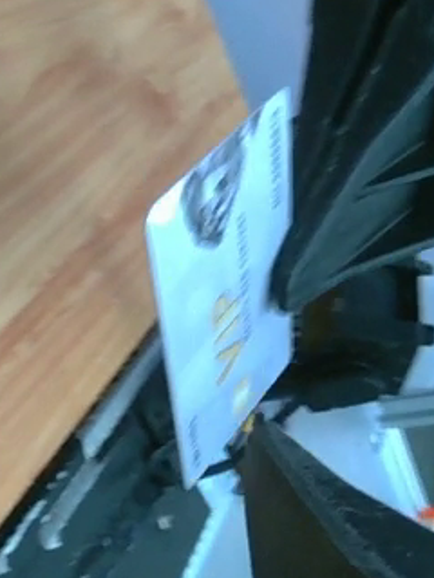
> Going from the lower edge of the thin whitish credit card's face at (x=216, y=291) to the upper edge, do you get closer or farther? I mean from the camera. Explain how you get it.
Normal (right, down, forward): (0.86, 0.27, -0.44)
Result: Closer
